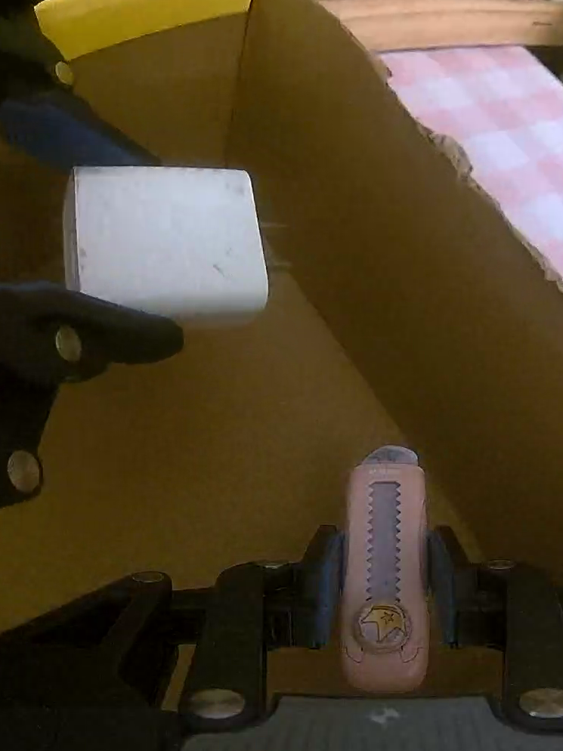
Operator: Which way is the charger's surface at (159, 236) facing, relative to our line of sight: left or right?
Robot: right
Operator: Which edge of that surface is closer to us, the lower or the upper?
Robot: the lower edge
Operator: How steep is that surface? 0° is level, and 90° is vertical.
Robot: 22 degrees
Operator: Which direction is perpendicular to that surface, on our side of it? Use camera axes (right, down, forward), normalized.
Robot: (0.46, -0.23, -0.86)
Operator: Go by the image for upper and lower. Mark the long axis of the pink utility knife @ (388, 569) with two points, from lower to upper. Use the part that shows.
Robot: (380, 692) and (395, 446)
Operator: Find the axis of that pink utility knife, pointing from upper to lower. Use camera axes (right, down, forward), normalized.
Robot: (-0.17, 0.76, -0.63)
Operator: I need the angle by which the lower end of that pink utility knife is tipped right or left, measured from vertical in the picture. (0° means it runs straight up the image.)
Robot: left by 4 degrees
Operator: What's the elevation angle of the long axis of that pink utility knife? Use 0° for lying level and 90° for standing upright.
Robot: 15 degrees
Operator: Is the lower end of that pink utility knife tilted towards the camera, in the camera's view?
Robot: yep
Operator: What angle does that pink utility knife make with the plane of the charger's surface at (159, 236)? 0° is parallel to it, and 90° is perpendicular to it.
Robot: 17 degrees
